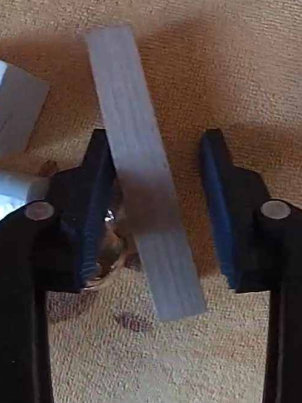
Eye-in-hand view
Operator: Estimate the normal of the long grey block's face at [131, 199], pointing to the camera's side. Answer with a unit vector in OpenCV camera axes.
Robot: x=-0.03, y=0.14, z=-0.99
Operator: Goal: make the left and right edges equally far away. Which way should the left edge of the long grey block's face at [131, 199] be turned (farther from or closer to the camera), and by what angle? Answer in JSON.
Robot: {"turn": "closer", "degrees": 5}
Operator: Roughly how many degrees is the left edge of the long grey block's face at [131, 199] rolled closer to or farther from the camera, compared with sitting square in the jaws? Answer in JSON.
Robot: {"direction": "none", "degrees": 0}
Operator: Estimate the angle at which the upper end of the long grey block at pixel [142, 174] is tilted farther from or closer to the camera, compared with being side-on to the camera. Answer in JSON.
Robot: {"direction": "closer", "degrees": 4}
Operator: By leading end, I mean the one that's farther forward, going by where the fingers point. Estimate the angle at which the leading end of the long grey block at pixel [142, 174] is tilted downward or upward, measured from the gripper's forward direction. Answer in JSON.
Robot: {"direction": "up", "degrees": 59}
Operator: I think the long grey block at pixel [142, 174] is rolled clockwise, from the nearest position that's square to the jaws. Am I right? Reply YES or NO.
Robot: NO
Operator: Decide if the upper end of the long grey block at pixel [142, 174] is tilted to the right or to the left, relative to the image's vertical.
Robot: Left
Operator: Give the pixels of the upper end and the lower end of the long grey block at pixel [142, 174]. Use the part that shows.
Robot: [106, 26] and [183, 318]
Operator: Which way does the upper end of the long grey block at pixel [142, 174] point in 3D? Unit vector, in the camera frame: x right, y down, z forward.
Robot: x=-0.25, y=-0.96, z=-0.14
